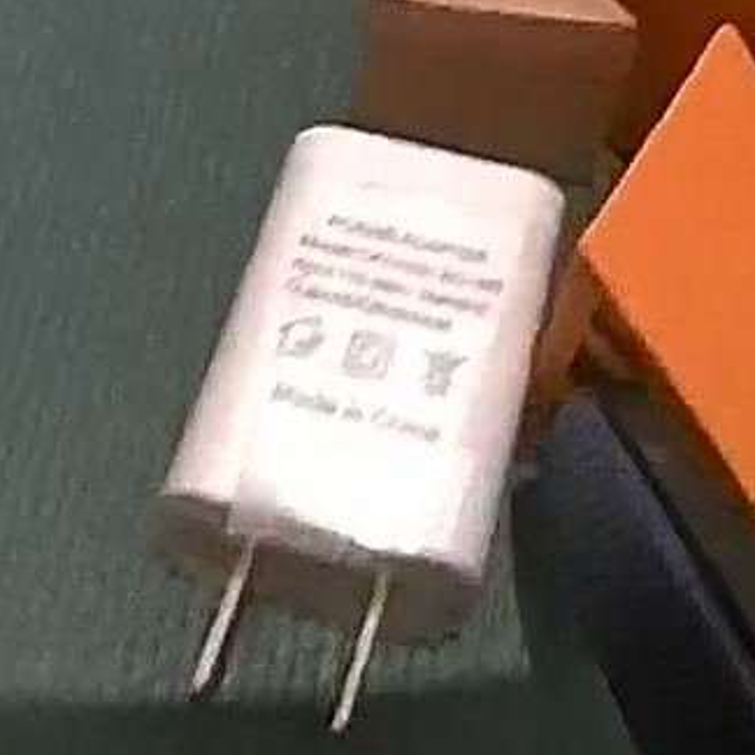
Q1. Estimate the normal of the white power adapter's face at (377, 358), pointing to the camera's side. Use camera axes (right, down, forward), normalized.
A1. (0.08, -0.45, -0.89)

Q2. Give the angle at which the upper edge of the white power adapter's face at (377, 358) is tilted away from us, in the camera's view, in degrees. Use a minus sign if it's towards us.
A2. 28

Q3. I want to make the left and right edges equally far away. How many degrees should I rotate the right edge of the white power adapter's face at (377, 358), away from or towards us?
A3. turn it 5 degrees towards us

